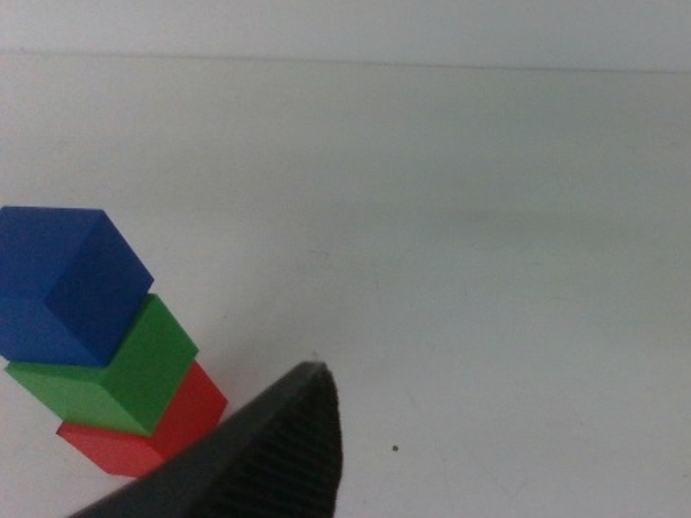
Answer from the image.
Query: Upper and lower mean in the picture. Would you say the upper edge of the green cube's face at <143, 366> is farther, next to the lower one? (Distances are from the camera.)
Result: No
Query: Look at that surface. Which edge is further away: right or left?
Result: The right edge
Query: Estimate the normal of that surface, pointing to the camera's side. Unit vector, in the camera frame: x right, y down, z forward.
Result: x=0.89, y=0.14, z=-0.44
